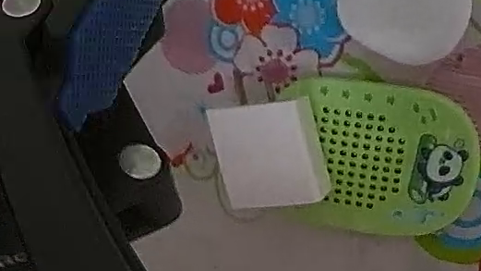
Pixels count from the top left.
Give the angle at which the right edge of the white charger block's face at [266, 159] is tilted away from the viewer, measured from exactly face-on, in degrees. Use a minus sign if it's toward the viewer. -17
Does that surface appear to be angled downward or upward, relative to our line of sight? Down
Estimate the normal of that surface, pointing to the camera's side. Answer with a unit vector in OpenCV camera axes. x=-0.33, y=0.20, z=-0.92
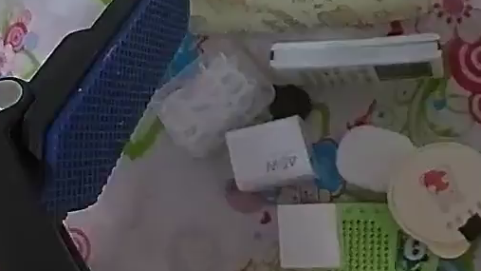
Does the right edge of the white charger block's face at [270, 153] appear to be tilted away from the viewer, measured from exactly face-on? No
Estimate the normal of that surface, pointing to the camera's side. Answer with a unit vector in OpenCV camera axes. x=-0.34, y=-0.22, z=-0.92
